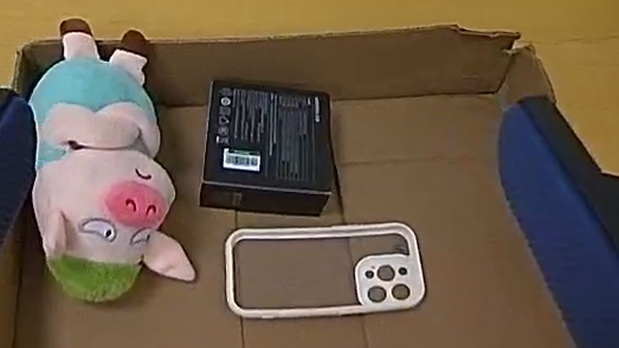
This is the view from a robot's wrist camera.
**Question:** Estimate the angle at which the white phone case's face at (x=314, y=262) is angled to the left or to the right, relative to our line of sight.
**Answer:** 7° right

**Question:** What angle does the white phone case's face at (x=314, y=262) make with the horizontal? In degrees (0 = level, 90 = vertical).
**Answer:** 1°

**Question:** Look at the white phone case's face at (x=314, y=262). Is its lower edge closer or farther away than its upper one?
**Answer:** Closer

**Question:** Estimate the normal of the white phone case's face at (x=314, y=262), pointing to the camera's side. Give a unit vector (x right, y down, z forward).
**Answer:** (0.10, -0.52, -0.85)

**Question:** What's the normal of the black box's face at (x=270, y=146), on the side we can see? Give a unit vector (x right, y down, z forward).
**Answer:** (0.17, -0.49, -0.86)

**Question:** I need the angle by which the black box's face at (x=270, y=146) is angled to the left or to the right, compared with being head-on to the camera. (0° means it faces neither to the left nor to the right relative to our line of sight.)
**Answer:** 8° right

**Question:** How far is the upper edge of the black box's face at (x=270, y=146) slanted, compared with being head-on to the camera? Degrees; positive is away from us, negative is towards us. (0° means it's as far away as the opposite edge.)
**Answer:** 31

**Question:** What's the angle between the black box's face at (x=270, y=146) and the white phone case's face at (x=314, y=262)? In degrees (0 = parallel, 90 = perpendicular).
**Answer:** 5°

